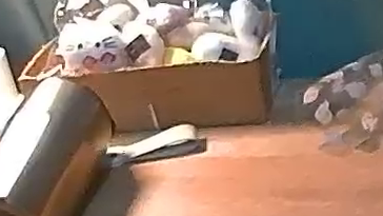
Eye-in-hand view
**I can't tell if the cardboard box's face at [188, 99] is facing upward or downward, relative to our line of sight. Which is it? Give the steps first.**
Normal (right, down, forward): (-0.20, 0.48, -0.85)
Result: down

